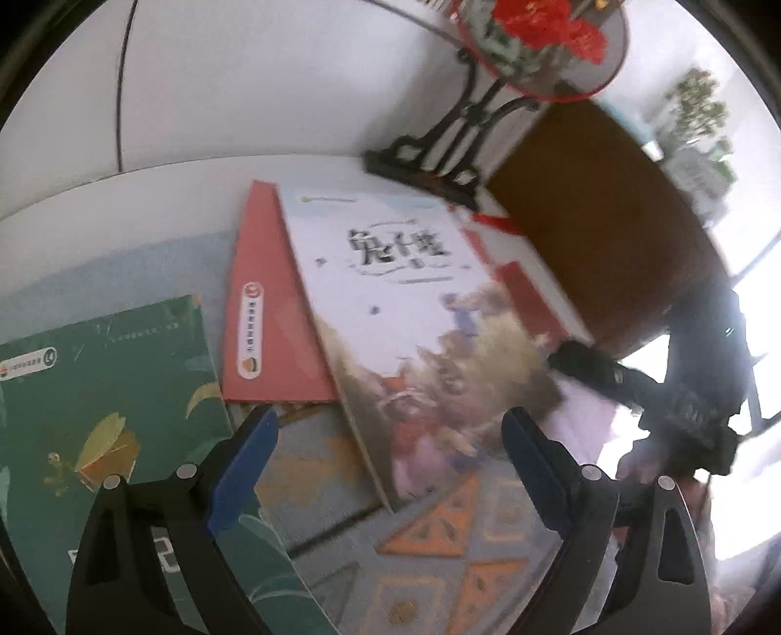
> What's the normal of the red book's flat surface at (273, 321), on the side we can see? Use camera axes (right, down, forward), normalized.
[0.45, -0.50, -0.74]
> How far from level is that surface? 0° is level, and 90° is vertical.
0 deg
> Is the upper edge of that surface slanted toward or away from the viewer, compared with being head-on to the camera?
away from the viewer
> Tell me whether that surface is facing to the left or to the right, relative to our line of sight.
to the right
